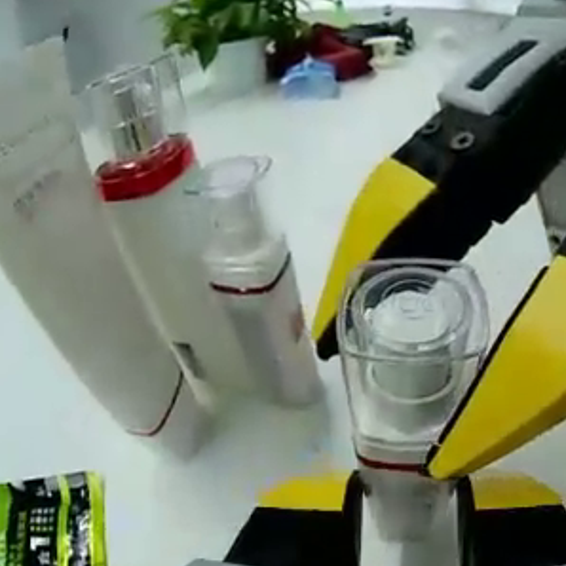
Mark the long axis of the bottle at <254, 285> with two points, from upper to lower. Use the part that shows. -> <221, 160> and <297, 408>
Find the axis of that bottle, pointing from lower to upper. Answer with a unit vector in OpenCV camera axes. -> [-0.22, -0.82, -0.53]
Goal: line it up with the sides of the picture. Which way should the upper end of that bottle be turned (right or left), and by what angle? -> Turn it right by 17°.
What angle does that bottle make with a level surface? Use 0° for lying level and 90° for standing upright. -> 84°.
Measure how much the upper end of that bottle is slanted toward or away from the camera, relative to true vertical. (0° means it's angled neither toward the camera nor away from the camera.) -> Away by 6°.
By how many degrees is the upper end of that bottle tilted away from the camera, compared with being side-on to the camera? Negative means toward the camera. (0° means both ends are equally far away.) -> -35
